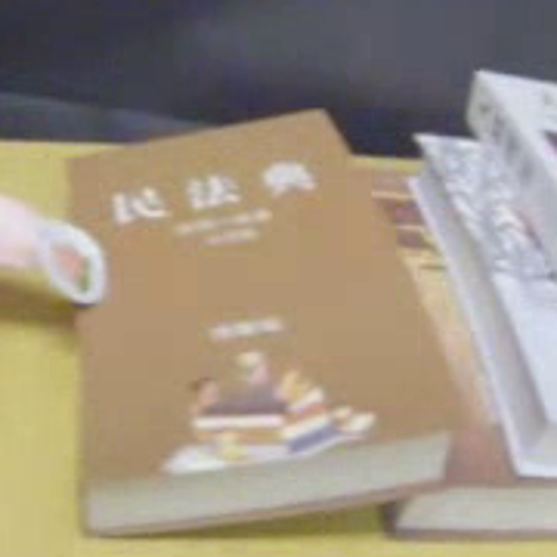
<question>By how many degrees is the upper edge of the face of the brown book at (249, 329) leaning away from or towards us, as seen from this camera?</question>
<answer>48 degrees away from us</answer>
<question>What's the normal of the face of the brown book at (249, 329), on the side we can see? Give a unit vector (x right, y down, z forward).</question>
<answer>[-0.06, -0.77, -0.63]</answer>
